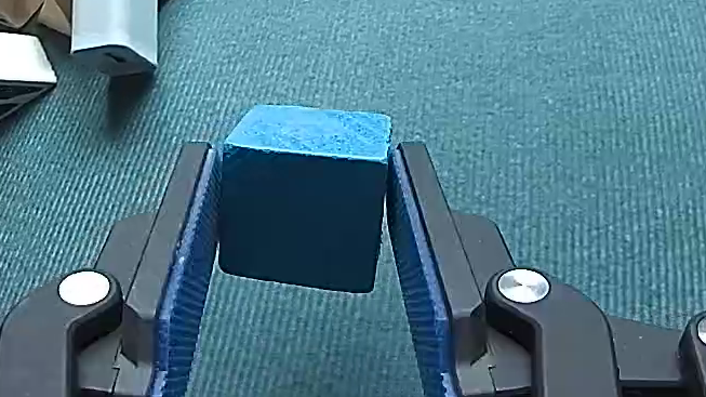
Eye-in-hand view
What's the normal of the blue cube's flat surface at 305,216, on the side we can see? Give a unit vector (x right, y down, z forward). x=-0.06, y=0.45, z=-0.89
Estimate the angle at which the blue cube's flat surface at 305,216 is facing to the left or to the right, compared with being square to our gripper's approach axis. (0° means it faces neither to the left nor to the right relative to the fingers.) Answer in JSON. {"direction": "left", "degrees": 7}
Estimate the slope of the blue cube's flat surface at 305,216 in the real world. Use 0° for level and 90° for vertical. 53 degrees
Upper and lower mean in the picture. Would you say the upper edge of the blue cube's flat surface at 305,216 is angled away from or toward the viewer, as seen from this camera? Toward
